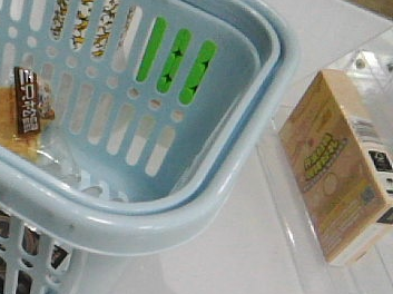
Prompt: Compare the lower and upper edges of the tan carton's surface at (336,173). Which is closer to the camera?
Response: Lower

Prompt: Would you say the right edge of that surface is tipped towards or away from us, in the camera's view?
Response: Towards

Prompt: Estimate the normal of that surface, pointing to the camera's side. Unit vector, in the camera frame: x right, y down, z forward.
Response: x=-0.91, y=-0.12, z=-0.39

